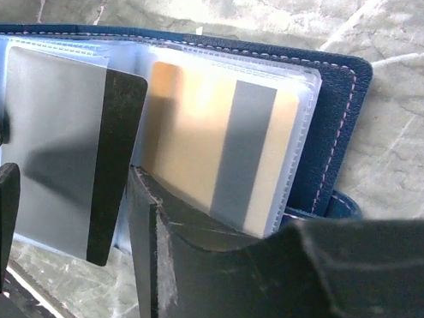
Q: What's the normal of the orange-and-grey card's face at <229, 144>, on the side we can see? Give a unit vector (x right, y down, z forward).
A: x=-0.27, y=0.33, z=-0.90
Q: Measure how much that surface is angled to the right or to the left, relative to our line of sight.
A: 14 degrees left
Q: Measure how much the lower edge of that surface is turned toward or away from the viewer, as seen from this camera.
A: 18 degrees away
